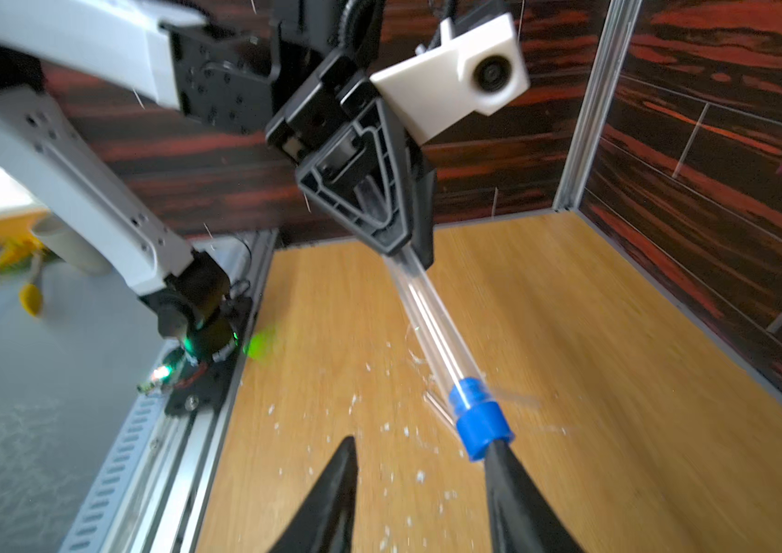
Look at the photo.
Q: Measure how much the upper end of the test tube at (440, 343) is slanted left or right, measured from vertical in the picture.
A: Left by 26 degrees
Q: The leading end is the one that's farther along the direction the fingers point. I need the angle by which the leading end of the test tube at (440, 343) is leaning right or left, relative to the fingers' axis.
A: Left by 22 degrees
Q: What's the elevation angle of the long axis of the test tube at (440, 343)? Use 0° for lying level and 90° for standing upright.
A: 5 degrees
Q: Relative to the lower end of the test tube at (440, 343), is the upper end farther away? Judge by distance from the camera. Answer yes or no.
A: Yes
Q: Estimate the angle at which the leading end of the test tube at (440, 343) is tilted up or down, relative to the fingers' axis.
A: Up by 18 degrees
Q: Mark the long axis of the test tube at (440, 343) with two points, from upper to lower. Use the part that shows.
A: (395, 250) and (493, 451)
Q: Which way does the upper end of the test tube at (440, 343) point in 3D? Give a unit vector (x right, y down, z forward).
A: (-0.30, -0.66, 0.69)
